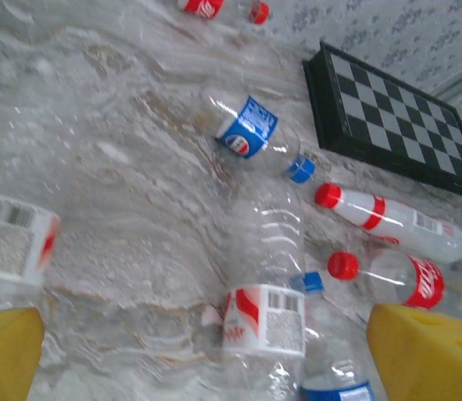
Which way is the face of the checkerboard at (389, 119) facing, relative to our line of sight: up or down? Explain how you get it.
Normal (right, down, forward): [0.50, -0.39, -0.77]
Result: up

